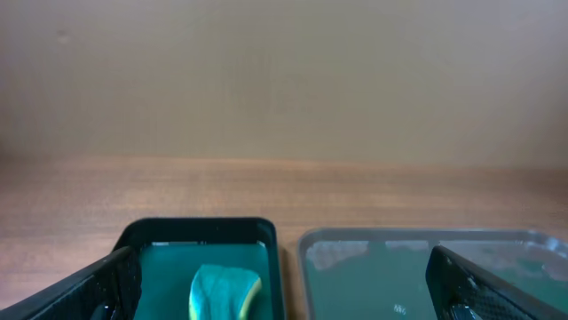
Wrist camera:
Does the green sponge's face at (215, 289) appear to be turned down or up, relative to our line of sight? up
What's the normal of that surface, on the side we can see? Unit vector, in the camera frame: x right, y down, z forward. (0.03, -0.88, -0.48)
